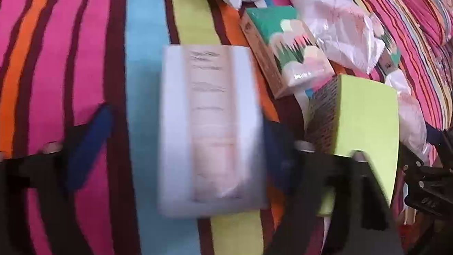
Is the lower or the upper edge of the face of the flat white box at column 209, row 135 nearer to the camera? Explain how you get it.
Normal (right, down, forward): [0.21, -0.22, -0.95]
Result: Lower.
